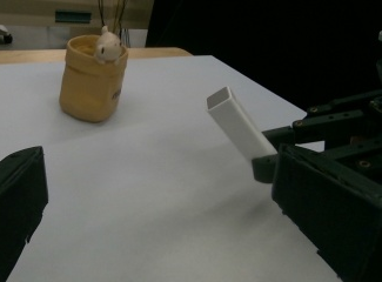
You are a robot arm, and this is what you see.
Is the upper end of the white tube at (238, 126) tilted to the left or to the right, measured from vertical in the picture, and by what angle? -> 36 deg to the left
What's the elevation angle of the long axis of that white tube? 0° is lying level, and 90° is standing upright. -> 36 deg
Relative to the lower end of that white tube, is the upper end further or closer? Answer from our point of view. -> Closer
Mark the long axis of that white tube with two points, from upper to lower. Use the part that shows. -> (214, 93) and (262, 160)
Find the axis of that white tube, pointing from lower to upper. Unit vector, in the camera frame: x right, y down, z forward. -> (-0.55, -0.65, -0.53)
